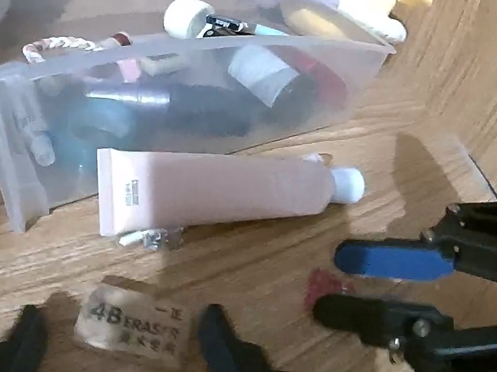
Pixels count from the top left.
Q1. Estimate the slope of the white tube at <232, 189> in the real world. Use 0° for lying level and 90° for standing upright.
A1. 5 degrees

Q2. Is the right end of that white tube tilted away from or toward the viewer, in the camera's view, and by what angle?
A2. 37 degrees away from the viewer

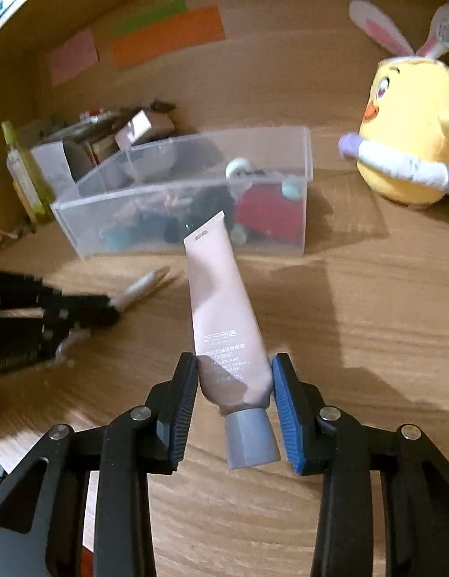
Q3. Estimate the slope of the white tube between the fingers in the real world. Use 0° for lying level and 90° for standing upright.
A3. 9 degrees

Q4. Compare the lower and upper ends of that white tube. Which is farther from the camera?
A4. the upper end

